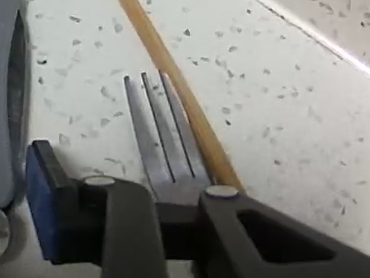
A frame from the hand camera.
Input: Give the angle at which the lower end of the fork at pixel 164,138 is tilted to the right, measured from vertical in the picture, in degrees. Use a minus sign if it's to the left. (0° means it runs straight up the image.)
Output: 17
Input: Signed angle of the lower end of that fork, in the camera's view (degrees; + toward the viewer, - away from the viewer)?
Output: 32
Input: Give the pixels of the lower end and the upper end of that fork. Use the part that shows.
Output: 184,207 and 142,70
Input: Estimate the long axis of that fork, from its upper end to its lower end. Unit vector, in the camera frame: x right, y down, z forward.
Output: [0.29, 0.81, -0.51]
